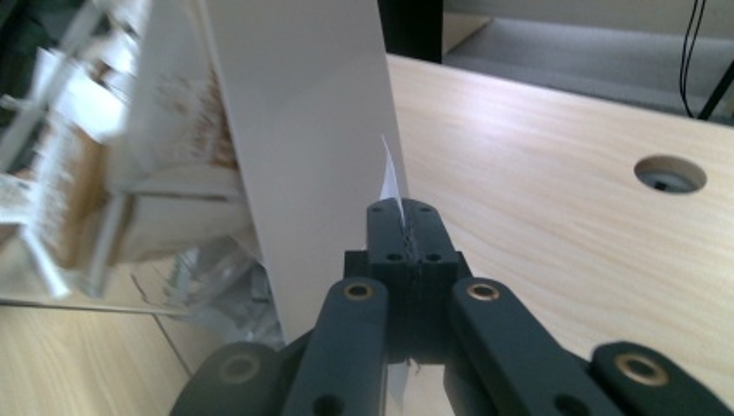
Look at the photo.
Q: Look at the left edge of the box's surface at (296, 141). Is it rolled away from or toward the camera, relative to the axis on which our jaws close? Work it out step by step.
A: Normal (right, down, forward): (0.71, 0.39, -0.59)
Line between the fingertips: (1.00, 0.01, 0.01)
Result: toward
